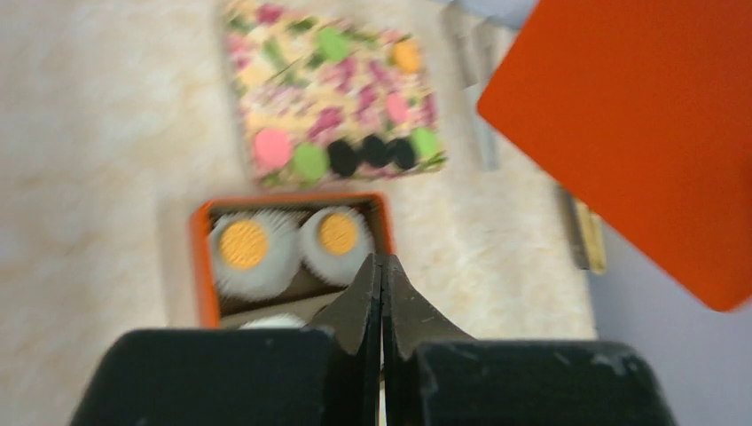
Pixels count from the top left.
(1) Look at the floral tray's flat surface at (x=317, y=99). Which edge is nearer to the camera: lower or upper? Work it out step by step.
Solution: Normal (right, down, forward): (0.58, -0.18, -0.80)
Result: The lower edge
